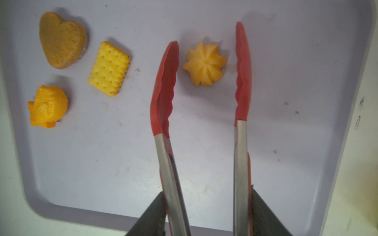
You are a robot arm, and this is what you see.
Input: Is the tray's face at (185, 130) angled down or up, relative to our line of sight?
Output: Down.
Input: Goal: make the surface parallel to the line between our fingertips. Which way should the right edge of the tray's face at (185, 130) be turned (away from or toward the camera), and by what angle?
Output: Turn it 5° away from the camera.
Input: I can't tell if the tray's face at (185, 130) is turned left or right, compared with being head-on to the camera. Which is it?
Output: Left.
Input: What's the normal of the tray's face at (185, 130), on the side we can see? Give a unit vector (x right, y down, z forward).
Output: (-0.13, 0.13, -0.98)
